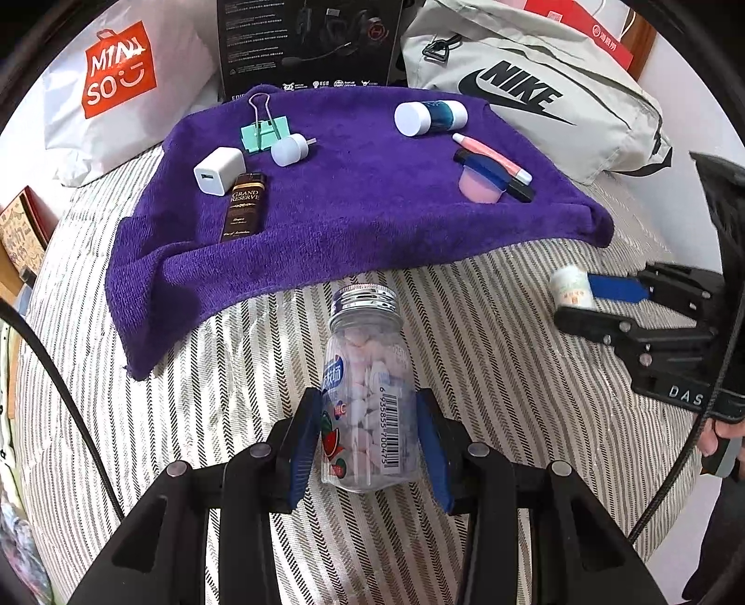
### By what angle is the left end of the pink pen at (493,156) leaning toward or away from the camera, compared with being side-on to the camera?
12 deg away

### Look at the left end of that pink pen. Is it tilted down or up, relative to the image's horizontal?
up

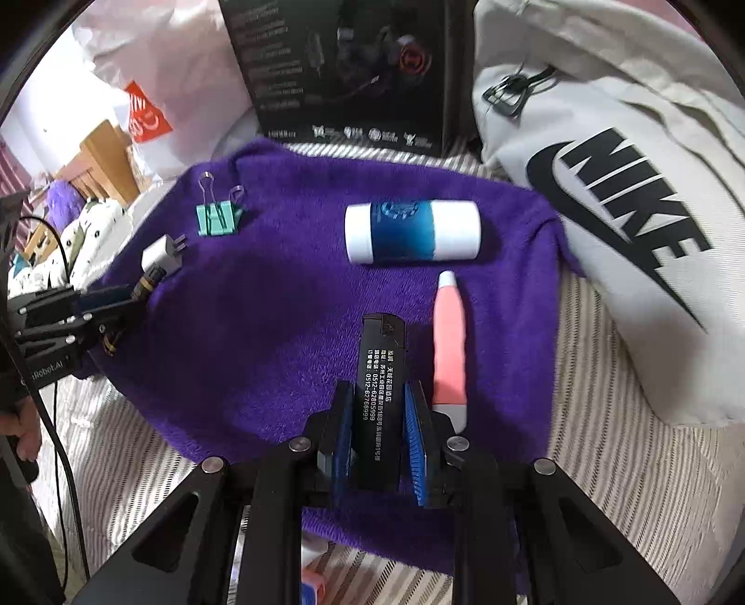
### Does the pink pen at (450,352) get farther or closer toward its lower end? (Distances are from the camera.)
closer

